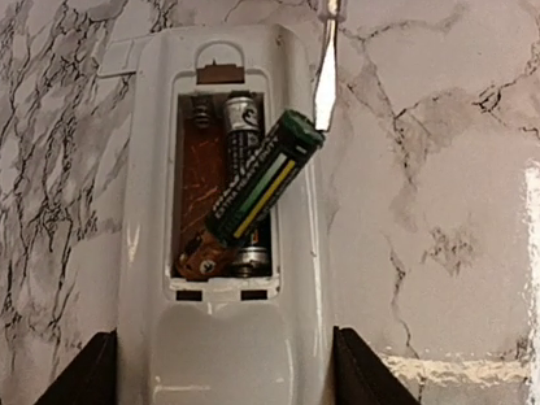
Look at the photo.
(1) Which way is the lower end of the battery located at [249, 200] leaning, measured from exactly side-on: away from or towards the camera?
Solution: away from the camera
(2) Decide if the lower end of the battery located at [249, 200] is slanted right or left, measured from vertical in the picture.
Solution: left
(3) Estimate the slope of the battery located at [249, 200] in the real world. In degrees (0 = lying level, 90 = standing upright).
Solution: 26°
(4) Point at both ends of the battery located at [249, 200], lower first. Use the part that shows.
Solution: [188, 280] and [308, 119]
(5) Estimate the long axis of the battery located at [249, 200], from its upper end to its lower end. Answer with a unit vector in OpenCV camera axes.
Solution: x=-0.58, y=0.77, z=0.27
